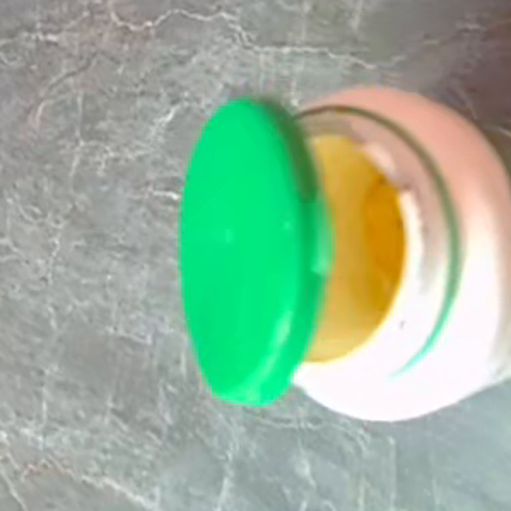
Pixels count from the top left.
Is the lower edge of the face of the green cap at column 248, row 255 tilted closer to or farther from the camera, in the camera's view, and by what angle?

closer to the camera by 6°

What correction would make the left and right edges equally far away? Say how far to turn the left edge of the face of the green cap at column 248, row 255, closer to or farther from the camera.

turn it closer to the camera by 56°

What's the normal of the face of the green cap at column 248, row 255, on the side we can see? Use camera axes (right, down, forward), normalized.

[-0.82, -0.05, -0.57]

